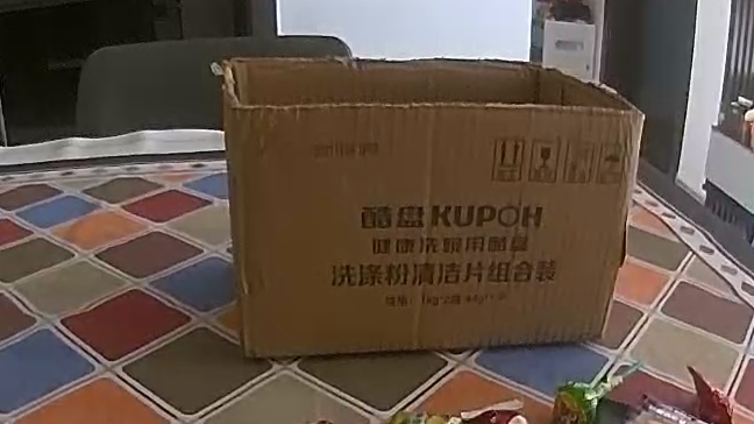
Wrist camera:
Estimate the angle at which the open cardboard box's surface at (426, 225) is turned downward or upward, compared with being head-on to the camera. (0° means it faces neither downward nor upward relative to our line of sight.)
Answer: Down by 25 degrees
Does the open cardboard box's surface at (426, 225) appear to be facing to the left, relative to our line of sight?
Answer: No
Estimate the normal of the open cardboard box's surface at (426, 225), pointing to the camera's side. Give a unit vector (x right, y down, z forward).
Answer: [0.17, 0.39, -0.91]
